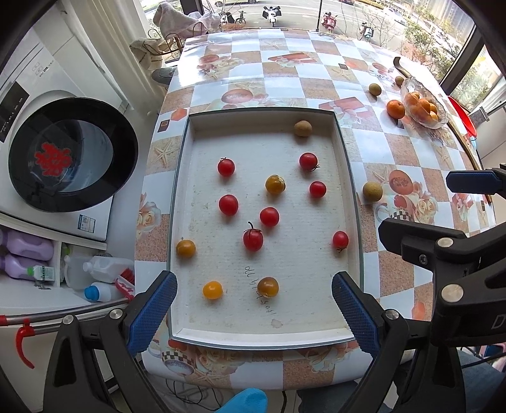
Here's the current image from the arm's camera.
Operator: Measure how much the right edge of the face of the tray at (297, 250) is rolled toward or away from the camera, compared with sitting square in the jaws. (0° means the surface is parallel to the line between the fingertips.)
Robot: 4° toward
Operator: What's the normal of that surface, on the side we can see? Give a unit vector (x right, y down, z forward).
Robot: x=-0.06, y=-0.30, z=-0.95
